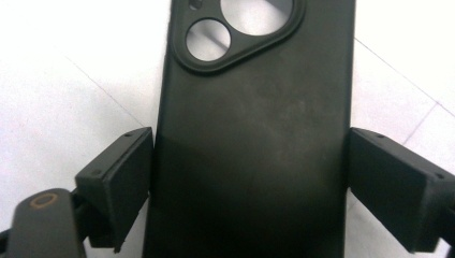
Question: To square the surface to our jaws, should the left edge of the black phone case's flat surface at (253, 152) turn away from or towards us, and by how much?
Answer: Turn it 2° towards us.

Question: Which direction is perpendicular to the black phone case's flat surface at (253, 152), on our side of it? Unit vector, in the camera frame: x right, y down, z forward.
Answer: [-0.03, -0.06, -1.00]

